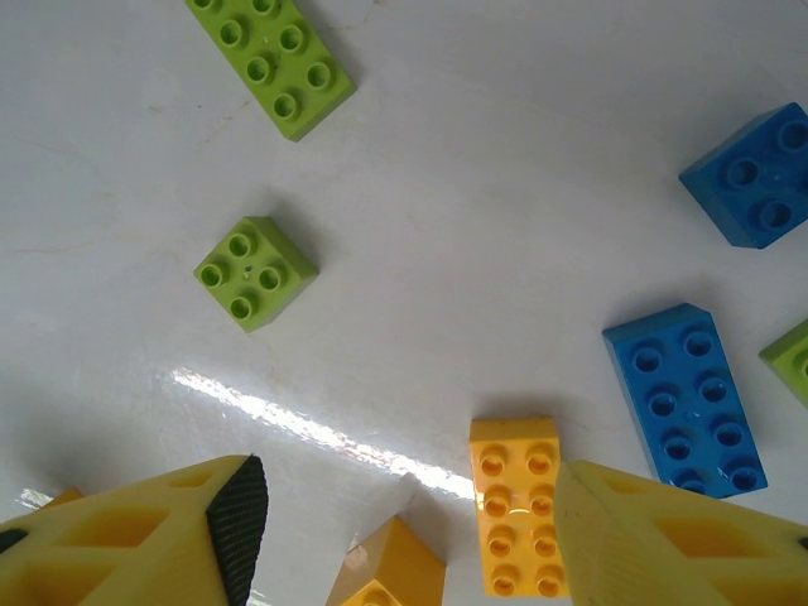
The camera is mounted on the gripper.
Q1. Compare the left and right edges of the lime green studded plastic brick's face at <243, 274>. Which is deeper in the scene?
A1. the left edge

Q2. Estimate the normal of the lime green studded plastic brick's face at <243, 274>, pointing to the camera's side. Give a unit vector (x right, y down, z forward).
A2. [-0.16, 0.17, -0.97]

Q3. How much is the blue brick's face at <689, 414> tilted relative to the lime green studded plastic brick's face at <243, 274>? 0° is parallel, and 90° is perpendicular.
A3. 2°

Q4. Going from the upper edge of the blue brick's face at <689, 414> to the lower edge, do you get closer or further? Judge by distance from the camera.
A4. further

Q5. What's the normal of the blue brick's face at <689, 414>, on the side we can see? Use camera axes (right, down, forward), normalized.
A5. [-0.18, 0.16, -0.97]

